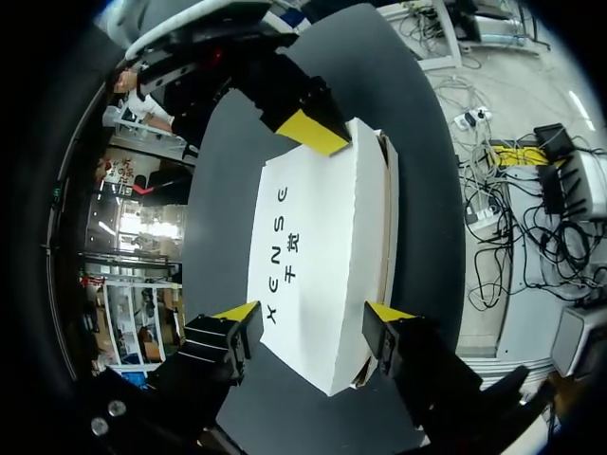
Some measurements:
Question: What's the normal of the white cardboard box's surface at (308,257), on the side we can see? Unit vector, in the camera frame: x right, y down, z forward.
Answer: [-0.76, -0.15, -0.64]

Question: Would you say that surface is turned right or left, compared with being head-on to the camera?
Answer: left

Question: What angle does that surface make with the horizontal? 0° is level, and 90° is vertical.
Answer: 8°

